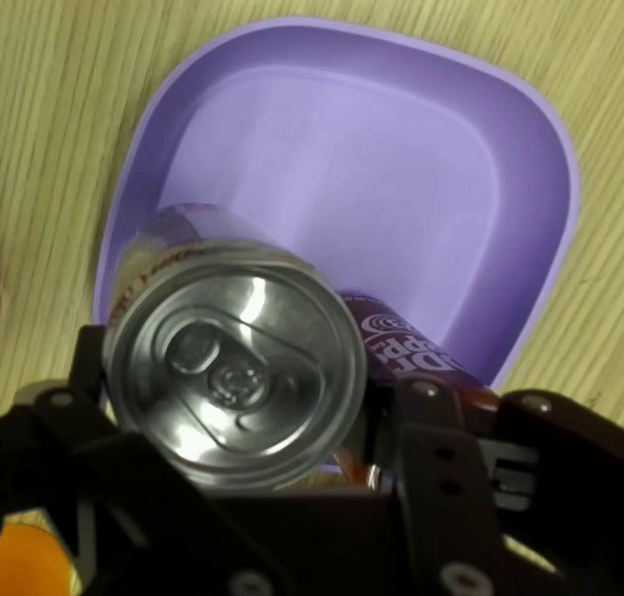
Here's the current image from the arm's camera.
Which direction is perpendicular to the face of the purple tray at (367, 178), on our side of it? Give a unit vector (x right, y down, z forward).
[0.27, 0.29, -0.92]
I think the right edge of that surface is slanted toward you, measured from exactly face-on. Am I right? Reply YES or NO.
NO
